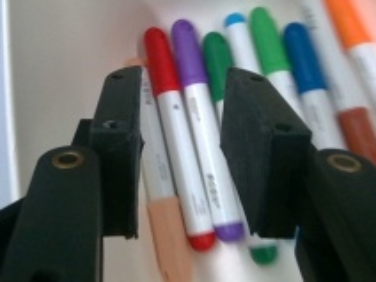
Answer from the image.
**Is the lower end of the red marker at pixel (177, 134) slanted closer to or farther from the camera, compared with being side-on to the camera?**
closer to the camera

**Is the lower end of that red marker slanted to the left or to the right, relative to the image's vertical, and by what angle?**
to the right by 13°

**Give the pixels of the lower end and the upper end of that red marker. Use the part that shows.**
(204, 251) and (152, 27)

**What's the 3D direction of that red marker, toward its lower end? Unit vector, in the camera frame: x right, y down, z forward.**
[0.23, 0.96, -0.17]

